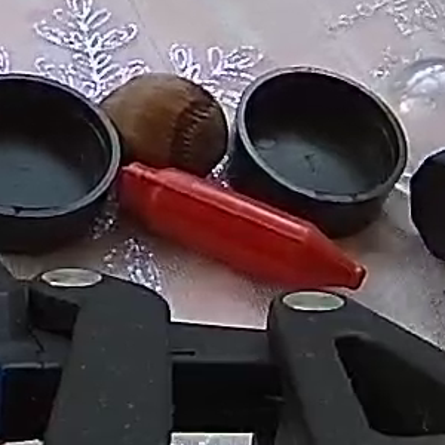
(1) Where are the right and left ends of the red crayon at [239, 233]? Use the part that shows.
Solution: [362, 283] and [116, 182]
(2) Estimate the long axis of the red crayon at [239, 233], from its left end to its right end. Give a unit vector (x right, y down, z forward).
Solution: (0.92, 0.39, 0.00)
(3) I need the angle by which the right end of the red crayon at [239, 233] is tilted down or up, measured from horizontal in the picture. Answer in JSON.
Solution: {"direction": "down", "degrees": 22}
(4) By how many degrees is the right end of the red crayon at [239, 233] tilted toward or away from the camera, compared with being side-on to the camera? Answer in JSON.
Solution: {"direction": "away", "degrees": 1}
